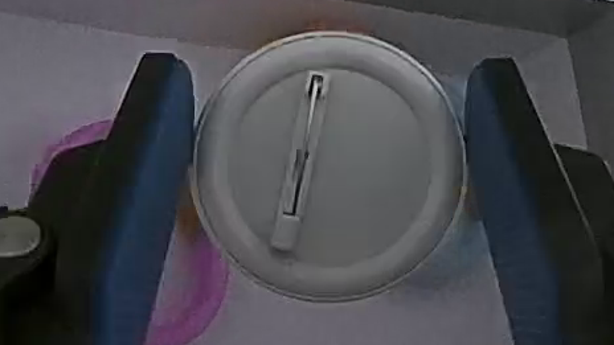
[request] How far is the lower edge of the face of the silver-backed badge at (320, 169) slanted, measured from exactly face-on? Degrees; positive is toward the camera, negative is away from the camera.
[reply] 4
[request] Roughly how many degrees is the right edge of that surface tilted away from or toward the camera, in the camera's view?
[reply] 0 degrees.
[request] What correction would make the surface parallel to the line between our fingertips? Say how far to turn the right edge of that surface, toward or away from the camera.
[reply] Turn it 1 degree away from the camera.
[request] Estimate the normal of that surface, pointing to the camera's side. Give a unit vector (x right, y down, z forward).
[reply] x=-0.02, y=-0.06, z=-1.00
